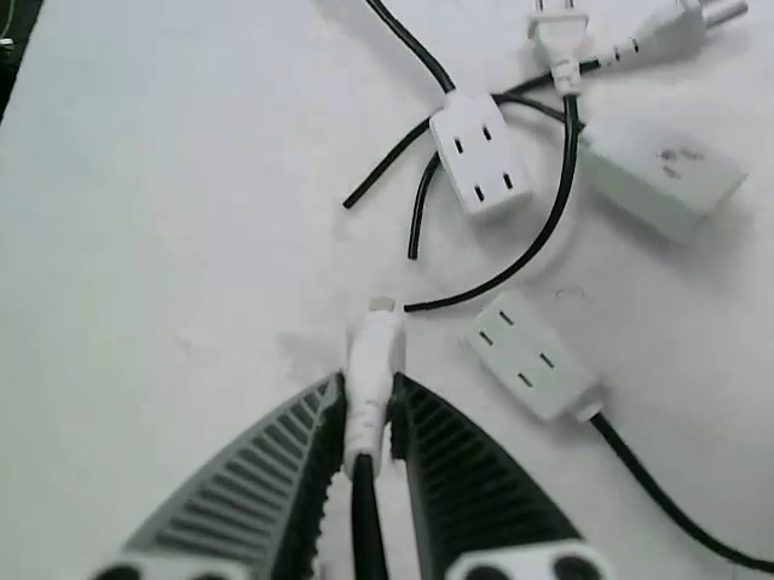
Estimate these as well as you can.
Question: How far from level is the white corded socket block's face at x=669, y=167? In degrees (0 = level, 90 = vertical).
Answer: 29 degrees.

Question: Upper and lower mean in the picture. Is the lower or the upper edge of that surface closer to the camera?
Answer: The lower edge.

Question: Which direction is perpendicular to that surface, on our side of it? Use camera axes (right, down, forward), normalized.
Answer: (-0.09, -0.52, -0.85)

